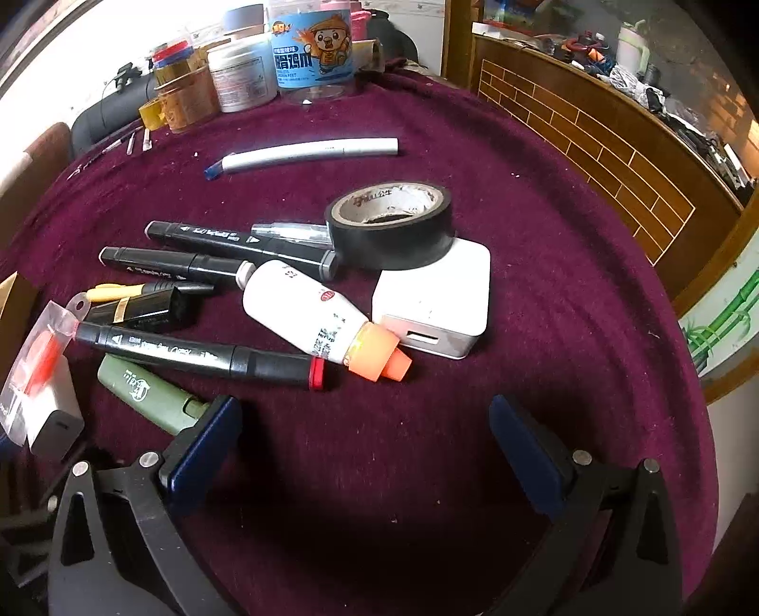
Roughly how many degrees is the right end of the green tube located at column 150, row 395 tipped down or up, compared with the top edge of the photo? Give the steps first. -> Ends: right column 200, row 426; left column 103, row 360
Result: down by 34 deg
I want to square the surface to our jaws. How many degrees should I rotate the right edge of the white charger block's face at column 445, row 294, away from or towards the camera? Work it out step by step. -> Normal (right, down, forward): [0.02, -0.53, -0.85]
Line between the fingertips: [1.00, 0.00, 0.06]
Result: turn it away from the camera by 2 deg
